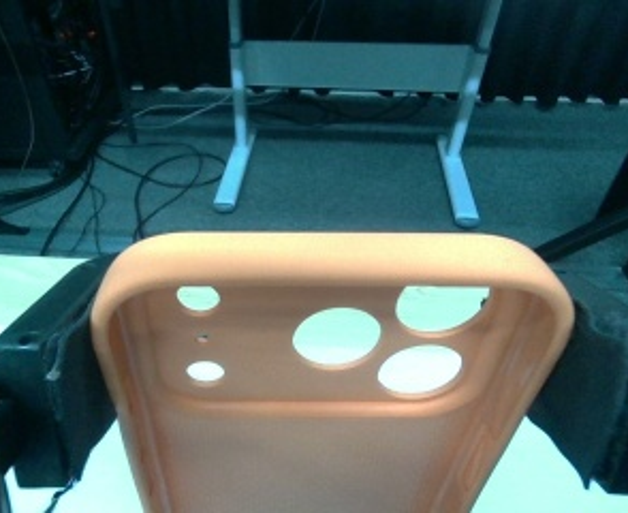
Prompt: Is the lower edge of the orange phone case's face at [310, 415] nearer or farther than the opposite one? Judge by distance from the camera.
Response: Farther

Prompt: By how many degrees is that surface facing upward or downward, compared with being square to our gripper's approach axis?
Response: 11° downward

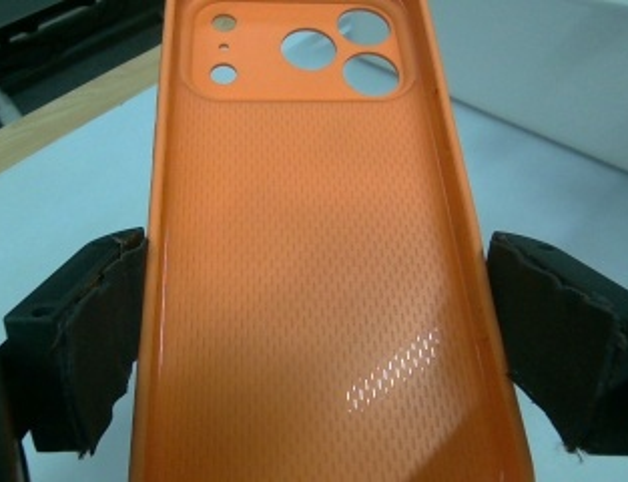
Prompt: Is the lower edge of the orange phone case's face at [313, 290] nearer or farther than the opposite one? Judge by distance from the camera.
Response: Nearer

